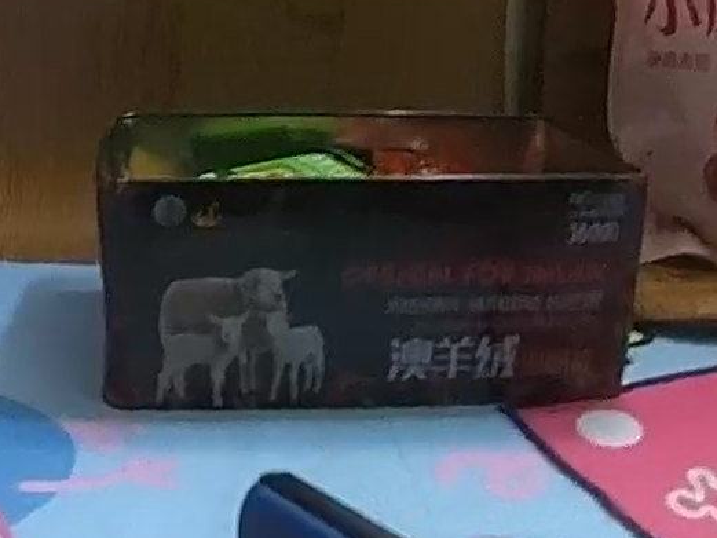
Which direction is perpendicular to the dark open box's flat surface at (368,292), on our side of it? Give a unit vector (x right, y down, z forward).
x=0.18, y=0.30, z=-0.94

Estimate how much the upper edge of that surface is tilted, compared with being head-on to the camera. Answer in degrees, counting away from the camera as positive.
-19

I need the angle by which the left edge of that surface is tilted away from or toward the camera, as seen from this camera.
12 degrees toward

